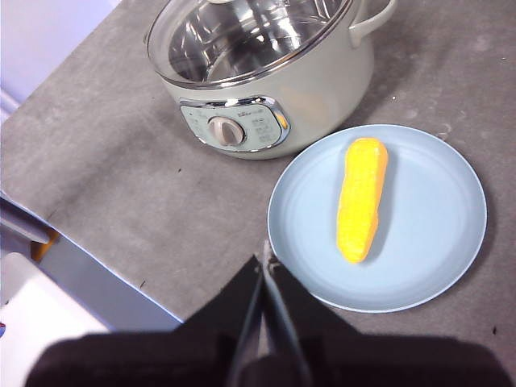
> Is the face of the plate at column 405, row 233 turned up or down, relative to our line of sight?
up
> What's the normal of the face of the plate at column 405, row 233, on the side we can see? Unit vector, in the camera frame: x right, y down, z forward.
[-0.33, -0.50, -0.80]
